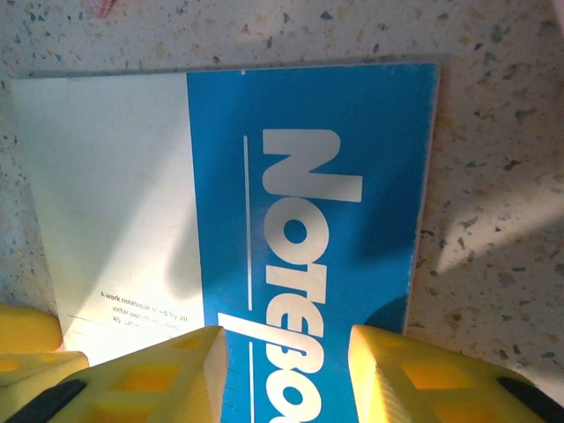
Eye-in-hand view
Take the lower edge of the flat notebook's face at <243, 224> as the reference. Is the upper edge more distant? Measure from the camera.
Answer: No.
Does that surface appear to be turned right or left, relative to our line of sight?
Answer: Left.
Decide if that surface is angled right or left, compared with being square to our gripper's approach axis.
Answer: Left.
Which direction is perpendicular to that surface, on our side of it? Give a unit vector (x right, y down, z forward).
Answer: (-0.43, 0.25, -0.87)
